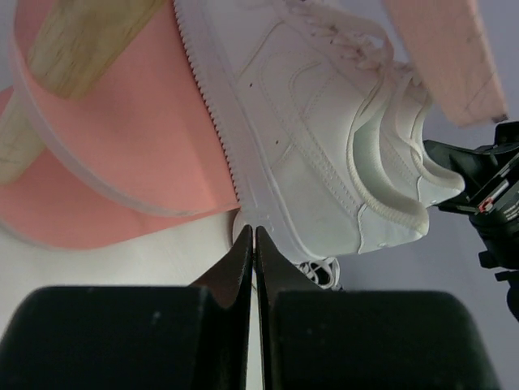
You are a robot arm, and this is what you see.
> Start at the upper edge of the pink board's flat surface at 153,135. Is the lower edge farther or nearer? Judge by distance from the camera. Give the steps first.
Normal (right, down, forward): x=0.72, y=-0.26, z=-0.64
Result: Nearer
